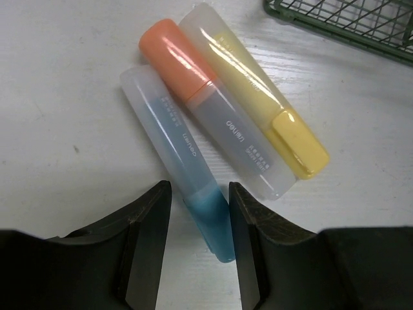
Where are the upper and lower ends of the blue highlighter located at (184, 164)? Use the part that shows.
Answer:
(135, 66) and (233, 259)
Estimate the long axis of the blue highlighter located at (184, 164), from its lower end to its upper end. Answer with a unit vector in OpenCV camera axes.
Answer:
(-0.44, -0.89, -0.13)
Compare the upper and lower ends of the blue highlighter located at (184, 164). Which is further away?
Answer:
lower
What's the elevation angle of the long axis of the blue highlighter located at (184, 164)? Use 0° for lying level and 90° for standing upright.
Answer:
0 degrees
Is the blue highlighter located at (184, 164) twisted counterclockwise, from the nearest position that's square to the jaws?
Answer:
yes
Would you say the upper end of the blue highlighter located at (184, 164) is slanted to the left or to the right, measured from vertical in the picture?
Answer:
left
